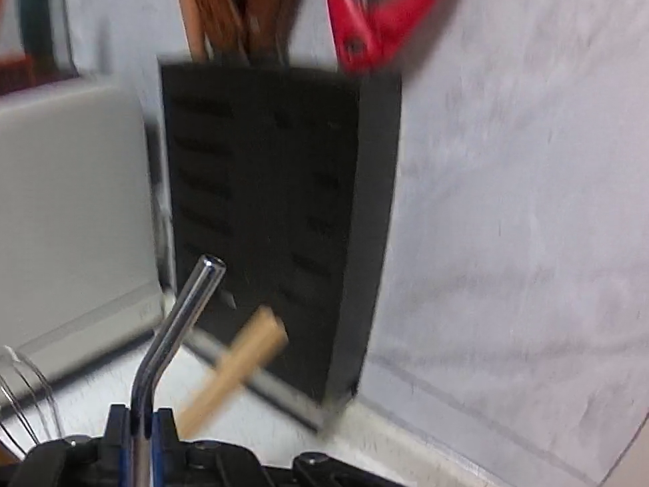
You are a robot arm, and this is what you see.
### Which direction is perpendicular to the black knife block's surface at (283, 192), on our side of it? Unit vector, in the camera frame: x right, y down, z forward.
[-0.55, 0.31, -0.77]

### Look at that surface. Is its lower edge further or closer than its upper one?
Further.

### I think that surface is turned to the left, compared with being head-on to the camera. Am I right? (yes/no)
Yes.

